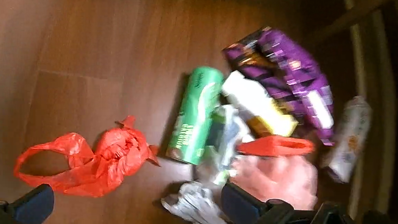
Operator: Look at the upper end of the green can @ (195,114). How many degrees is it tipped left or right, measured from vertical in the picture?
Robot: right by 16 degrees
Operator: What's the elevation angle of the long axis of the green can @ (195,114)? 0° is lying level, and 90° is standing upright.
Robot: 1 degree
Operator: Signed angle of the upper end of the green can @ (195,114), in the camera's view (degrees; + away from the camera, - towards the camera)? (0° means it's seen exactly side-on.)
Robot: 9
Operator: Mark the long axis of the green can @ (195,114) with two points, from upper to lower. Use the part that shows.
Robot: (209,66) and (180,163)
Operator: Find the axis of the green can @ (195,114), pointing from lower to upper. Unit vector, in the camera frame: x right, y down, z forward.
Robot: [0.28, -0.95, 0.16]
